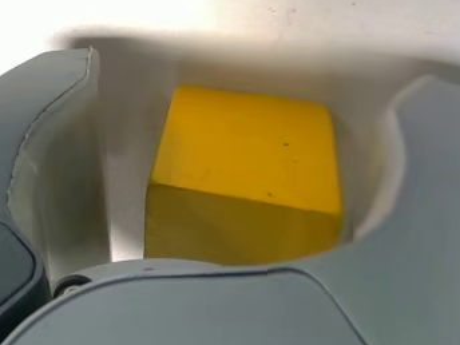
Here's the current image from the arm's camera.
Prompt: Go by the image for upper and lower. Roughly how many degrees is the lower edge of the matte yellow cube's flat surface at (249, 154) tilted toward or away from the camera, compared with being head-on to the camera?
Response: 50 deg toward the camera

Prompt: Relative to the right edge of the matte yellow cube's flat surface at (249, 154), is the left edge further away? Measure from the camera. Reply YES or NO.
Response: NO

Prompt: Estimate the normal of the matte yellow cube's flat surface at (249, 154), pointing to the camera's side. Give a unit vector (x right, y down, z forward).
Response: (0.17, -0.72, -0.67)

